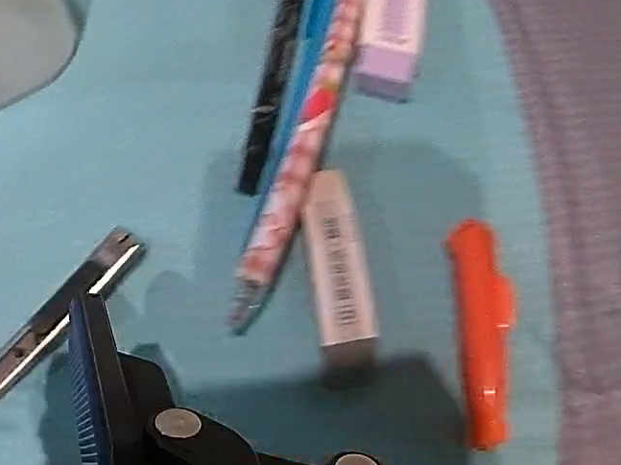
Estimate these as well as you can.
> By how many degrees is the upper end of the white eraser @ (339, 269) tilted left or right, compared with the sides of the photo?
9 degrees left.
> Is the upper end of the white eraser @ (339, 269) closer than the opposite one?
Nope.
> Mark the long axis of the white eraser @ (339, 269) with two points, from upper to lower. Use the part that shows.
(320, 170) and (351, 369)
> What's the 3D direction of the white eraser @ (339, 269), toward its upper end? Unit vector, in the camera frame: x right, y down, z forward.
x=-0.17, y=-0.90, z=0.39
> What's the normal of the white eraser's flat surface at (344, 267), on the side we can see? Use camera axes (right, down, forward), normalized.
x=0.02, y=-0.41, z=-0.91
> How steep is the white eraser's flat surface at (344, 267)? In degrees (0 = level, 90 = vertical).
3 degrees.
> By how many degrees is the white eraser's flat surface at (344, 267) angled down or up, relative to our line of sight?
21 degrees up.
